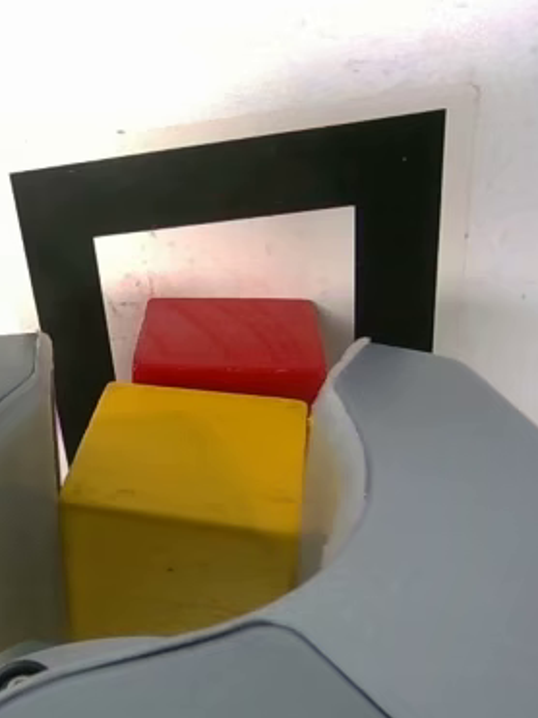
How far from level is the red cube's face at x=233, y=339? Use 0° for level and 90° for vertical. 89°
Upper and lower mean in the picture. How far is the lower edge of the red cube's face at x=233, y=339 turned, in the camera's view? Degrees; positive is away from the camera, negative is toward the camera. -65
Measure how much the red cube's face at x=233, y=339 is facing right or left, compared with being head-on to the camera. right by 5°
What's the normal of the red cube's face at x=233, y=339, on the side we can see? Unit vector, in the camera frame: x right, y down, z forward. [0.06, -0.89, -0.45]
